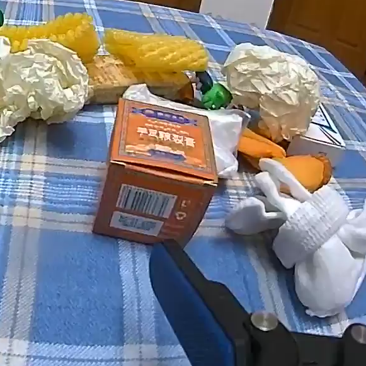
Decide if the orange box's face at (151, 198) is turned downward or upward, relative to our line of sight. down
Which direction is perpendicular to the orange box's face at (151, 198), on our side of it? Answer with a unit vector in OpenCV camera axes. [0.05, 0.67, -0.74]
